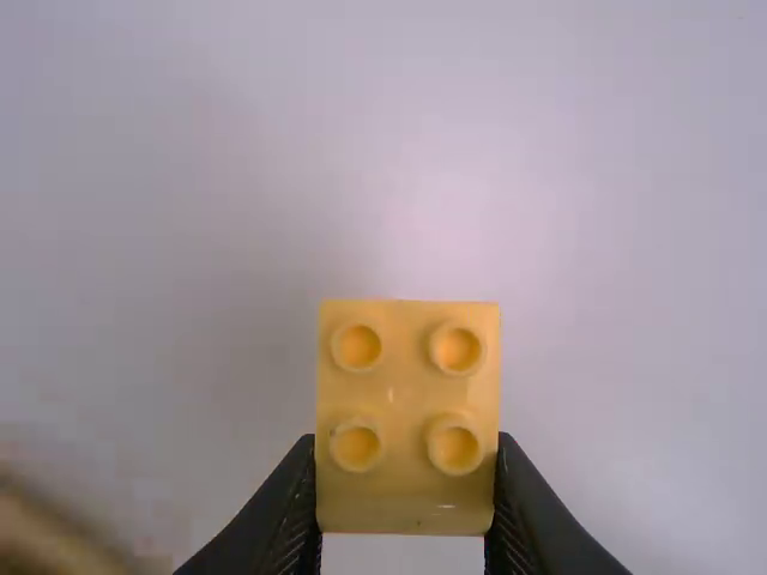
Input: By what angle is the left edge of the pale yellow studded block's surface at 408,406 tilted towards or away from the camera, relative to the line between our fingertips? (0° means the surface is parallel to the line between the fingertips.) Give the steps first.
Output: Normal (right, down, forward): (-0.08, -0.03, -1.00)
Line between the fingertips: (1.00, -0.01, -0.03)
Result: 3° away
